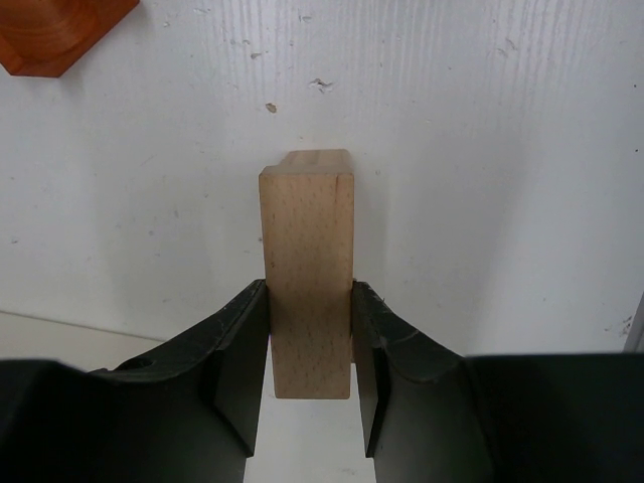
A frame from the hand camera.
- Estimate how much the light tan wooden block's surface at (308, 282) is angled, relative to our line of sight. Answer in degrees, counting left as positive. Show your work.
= Normal (right, down, forward): x=-0.03, y=0.35, z=-0.94
Result: 4
